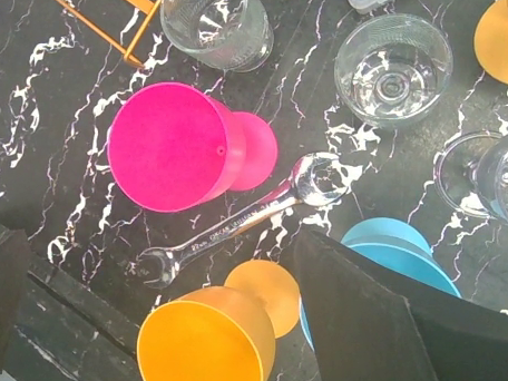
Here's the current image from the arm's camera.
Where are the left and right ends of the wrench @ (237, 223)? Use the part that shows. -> (136, 280) and (341, 163)
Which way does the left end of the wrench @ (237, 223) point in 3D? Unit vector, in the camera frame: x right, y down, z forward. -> (-0.83, 0.50, 0.25)
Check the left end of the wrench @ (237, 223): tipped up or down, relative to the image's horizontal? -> down
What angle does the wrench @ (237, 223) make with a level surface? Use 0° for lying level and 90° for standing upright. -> 0°
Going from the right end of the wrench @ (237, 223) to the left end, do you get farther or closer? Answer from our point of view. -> farther
